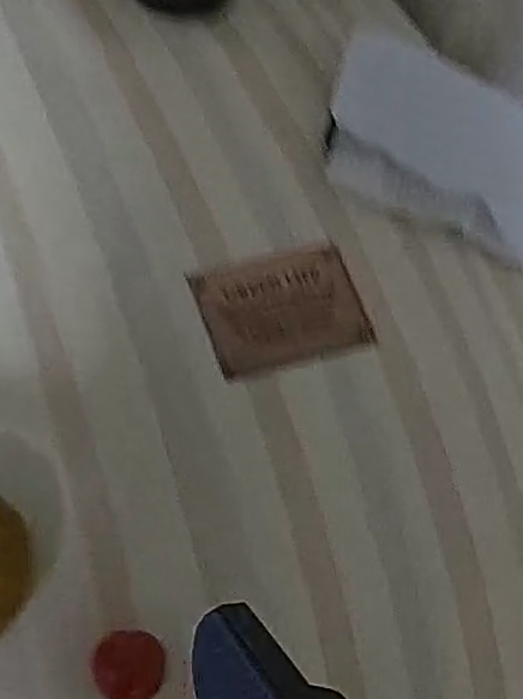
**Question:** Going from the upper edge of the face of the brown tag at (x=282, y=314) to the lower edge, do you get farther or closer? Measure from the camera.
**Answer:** Closer

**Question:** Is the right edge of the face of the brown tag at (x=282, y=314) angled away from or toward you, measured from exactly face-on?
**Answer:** Away from me

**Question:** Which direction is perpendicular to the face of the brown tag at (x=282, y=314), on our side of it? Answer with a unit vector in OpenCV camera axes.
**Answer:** x=0.26, y=-0.39, z=-0.88

